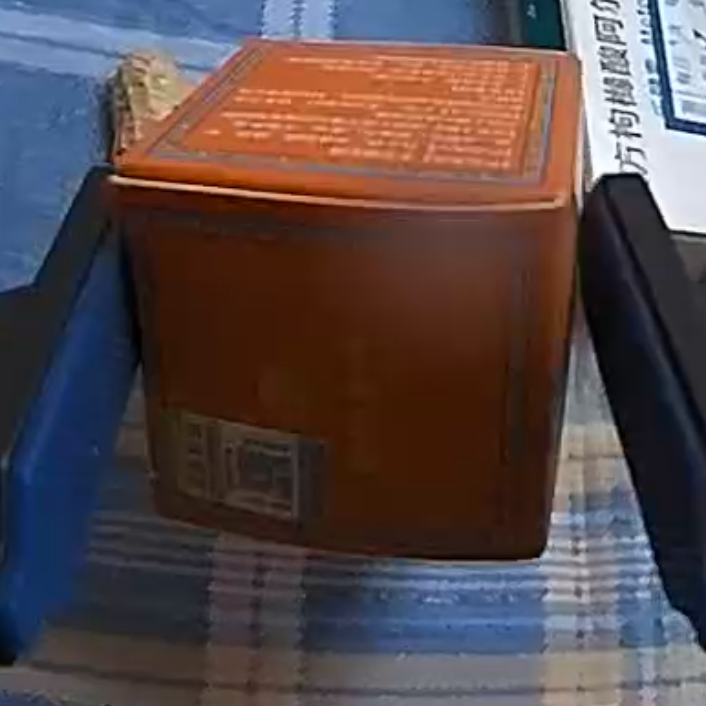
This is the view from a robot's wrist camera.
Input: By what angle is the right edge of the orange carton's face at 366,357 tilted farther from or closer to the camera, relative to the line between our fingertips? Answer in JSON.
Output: {"direction": "closer", "degrees": 9}
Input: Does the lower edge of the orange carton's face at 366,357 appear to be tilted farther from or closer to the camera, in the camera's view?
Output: Farther.
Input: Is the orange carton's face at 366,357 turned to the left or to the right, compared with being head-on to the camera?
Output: Left.
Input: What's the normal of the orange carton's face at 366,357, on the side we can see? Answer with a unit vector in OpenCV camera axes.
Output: [-0.17, 0.49, -0.85]
